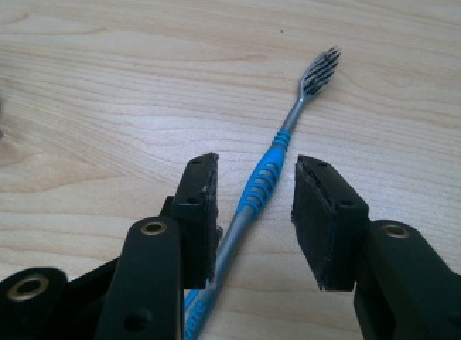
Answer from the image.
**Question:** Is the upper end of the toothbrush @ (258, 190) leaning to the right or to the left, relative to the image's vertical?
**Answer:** right

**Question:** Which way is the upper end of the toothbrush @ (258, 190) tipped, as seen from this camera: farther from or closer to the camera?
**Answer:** farther

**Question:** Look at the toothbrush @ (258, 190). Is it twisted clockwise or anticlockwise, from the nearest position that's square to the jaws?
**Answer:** clockwise

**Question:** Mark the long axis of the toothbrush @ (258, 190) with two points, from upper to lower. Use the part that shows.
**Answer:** (329, 45) and (185, 339)

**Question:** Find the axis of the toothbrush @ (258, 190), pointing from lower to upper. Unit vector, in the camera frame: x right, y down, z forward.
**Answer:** [0.45, -0.84, 0.29]

